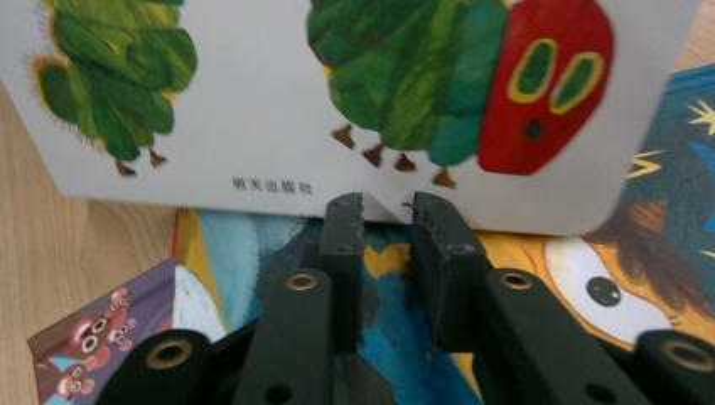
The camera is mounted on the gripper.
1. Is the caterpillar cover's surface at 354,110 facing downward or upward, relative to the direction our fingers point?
downward
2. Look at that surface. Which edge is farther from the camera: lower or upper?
the lower edge
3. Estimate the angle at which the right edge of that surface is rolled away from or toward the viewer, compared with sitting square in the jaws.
toward the viewer by 8°
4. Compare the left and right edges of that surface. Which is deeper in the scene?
the left edge
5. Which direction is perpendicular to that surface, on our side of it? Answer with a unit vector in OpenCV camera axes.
[-0.13, 0.47, -0.87]
